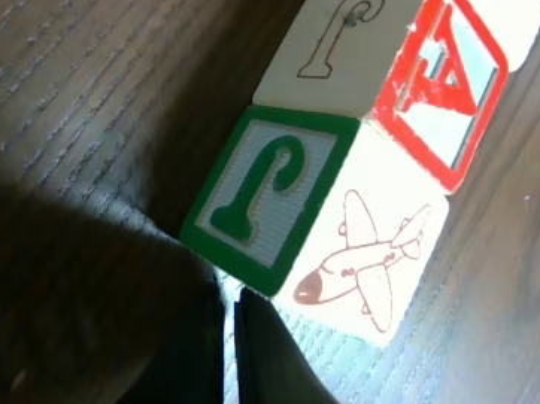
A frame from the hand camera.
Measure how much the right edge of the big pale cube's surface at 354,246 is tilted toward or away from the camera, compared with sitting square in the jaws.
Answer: away from the camera by 34 degrees
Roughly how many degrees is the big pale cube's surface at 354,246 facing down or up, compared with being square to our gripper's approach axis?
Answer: up by 17 degrees
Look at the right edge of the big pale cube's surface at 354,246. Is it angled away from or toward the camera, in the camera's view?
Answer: away from the camera
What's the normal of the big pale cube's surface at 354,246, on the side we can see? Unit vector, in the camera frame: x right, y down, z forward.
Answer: (0.62, 0.24, -0.75)
